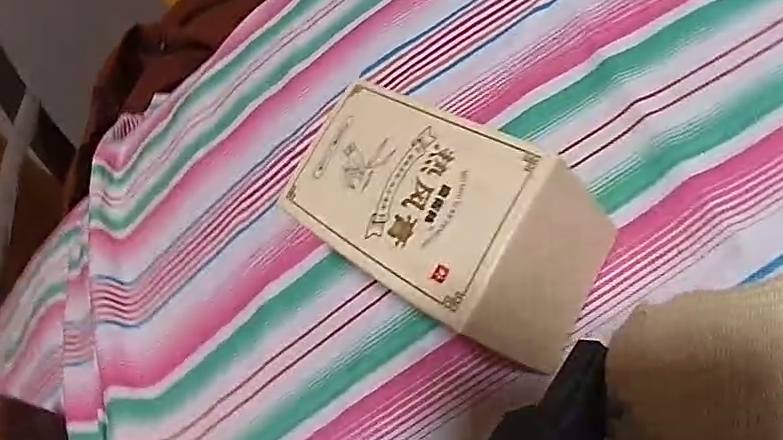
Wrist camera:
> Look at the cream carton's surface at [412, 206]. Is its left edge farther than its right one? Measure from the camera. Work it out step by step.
Normal (right, down, forward): x=-0.60, y=-0.40, z=-0.69
Result: Yes.
